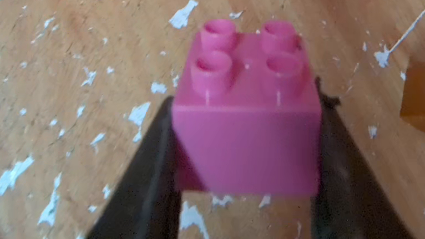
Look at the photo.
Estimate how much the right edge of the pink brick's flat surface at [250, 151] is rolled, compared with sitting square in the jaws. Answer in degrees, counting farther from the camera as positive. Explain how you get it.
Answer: Normal (right, down, forward): (-0.03, 0.67, -0.74)
Line between the fingertips: (1.00, 0.03, -0.08)
Result: 3
